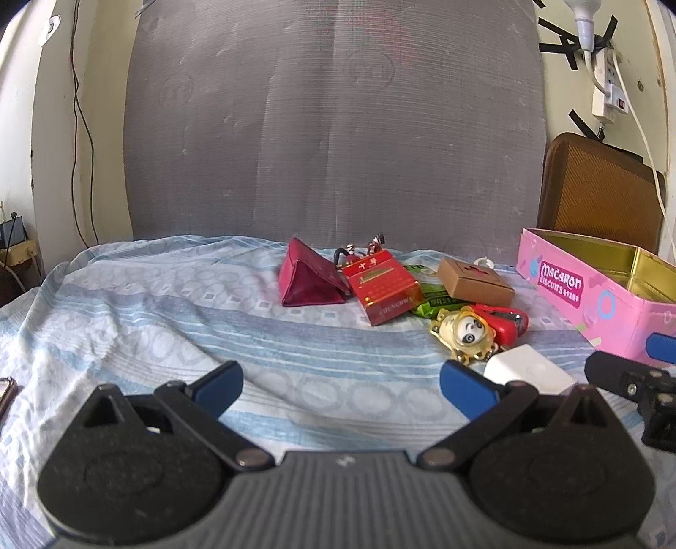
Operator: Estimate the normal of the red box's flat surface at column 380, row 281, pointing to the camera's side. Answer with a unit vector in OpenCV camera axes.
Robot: x=-0.32, y=-0.81, z=-0.49
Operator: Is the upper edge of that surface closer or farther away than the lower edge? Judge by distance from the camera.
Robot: farther away
